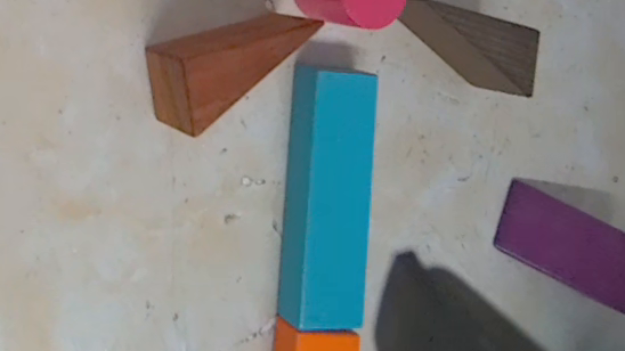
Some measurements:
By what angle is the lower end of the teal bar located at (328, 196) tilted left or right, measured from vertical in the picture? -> 3 degrees left
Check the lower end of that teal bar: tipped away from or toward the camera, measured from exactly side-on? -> away
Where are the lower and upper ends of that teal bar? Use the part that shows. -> (321, 336) and (334, 68)
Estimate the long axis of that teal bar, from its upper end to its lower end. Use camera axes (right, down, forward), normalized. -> [-0.12, 0.97, 0.20]
